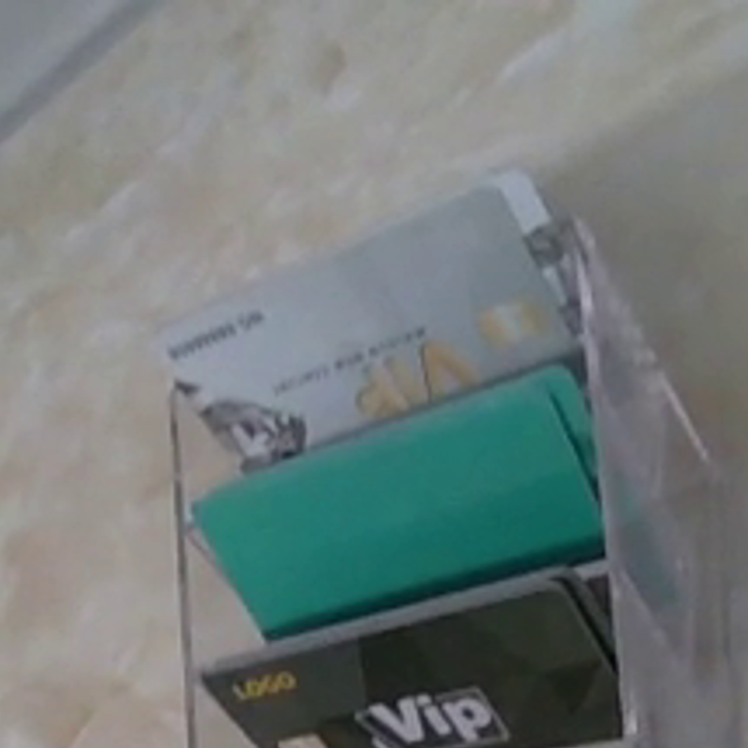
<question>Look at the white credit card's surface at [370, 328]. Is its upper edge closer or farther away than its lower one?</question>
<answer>Closer</answer>
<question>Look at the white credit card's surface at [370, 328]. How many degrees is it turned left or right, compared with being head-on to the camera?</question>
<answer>Left by 18°</answer>
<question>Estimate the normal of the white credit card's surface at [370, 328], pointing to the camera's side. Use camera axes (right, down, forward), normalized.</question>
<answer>(-0.27, 0.52, -0.81)</answer>
